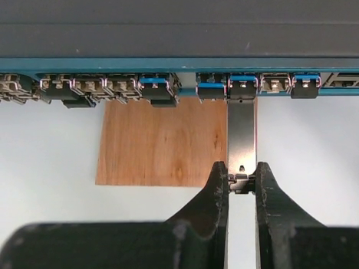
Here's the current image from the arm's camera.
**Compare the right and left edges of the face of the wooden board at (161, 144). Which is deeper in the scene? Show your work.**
Normal (right, down, forward): (-0.14, -0.19, -0.97)
Result: Left.

